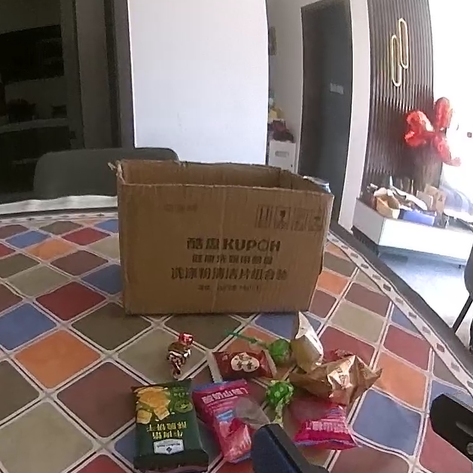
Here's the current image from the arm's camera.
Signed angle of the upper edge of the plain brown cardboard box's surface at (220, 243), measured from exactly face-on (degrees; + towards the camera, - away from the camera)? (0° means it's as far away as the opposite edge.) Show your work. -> Normal (right, down, forward): [0.26, 0.38, -0.89]
Result: 24
